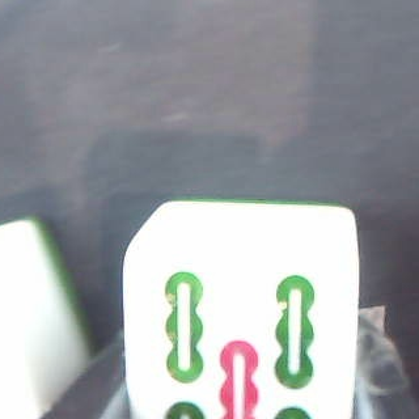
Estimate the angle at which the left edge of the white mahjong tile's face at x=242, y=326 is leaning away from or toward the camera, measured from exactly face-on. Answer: Away from the camera by 4 degrees
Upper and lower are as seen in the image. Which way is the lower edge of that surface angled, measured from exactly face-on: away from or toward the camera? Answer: Away from the camera
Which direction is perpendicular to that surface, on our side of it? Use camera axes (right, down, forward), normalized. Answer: x=-0.12, y=0.28, z=-0.95
